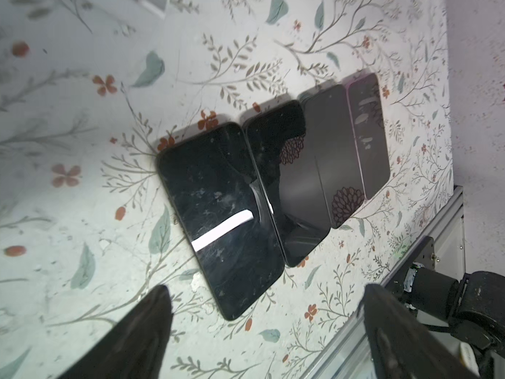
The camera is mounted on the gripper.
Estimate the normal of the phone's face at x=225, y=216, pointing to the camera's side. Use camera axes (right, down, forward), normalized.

(0.56, 0.16, -0.81)

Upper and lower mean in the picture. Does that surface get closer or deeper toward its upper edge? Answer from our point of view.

closer

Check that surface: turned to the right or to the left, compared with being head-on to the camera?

right

